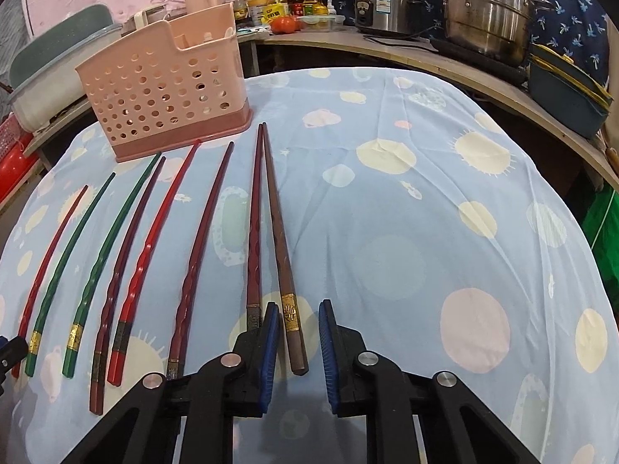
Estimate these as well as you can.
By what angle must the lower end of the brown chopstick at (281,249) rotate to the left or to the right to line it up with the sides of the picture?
turn it left by 8 degrees
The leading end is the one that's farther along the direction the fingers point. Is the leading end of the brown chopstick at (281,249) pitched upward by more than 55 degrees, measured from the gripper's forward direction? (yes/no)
no
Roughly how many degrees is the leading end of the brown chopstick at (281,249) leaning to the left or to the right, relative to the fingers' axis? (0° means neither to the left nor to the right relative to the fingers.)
left by 12 degrees
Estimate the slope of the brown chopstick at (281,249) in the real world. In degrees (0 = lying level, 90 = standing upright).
1 degree
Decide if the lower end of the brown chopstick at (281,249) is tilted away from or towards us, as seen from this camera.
towards
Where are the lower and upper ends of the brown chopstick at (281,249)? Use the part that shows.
(301,375) and (264,122)
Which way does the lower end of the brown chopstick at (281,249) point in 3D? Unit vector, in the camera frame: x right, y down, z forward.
[0.18, 0.74, -0.64]
